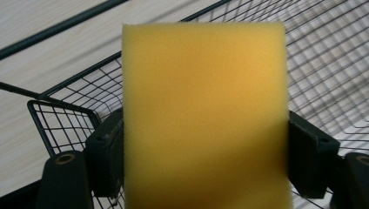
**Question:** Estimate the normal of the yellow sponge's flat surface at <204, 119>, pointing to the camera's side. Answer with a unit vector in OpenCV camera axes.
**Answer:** x=0.02, y=0.02, z=-1.00

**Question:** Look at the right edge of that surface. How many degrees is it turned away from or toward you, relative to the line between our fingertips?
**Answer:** 1° away.

